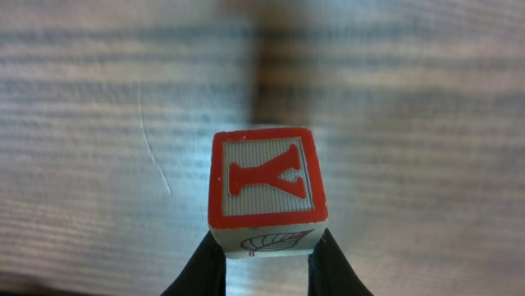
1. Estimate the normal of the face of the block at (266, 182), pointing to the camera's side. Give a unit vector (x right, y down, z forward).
x=-0.01, y=-0.54, z=-0.84
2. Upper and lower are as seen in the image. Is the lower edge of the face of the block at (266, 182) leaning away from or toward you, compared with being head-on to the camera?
toward
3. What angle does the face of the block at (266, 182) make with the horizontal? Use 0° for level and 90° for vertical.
60 degrees
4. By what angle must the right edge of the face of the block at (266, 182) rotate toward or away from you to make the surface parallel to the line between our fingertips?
turn it 1 degree away from me
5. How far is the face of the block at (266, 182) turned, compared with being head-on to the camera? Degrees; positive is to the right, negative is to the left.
0
